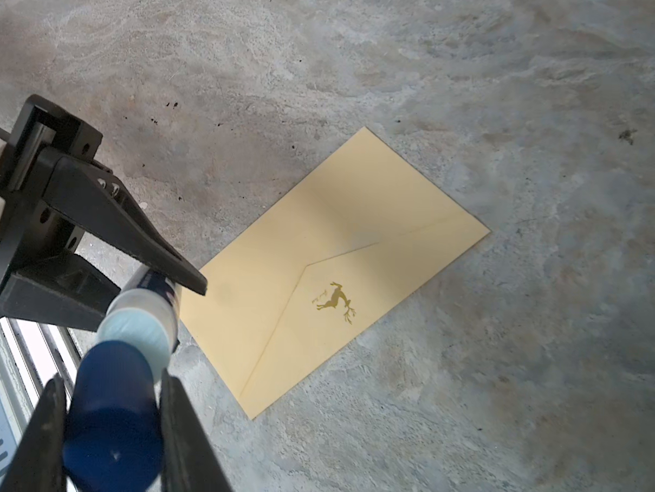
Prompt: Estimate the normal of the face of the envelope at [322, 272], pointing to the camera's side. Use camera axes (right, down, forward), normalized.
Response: [0.15, -0.12, -0.98]

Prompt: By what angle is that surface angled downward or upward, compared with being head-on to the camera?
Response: Up by 4 degrees.

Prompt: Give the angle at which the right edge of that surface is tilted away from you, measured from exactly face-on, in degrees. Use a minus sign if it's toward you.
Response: 8

